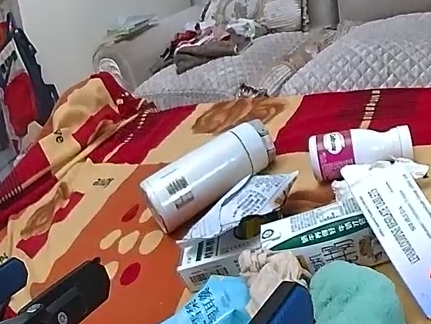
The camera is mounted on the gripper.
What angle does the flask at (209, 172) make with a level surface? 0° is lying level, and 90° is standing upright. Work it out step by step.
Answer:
Ends: right (269, 133); left (152, 214)
Axis, left to right (right, down, forward): x=0.82, y=-0.50, z=0.28
Up: x=-0.37, y=-0.84, z=-0.39
Result: 1 deg.
